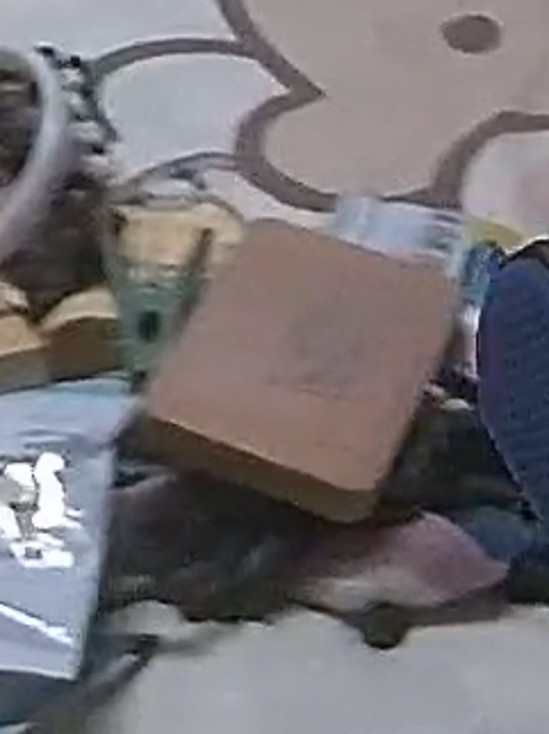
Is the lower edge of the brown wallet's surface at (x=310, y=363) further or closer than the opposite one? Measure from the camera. closer
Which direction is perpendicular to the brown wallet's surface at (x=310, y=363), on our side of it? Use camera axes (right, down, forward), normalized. (0.09, -0.58, -0.81)
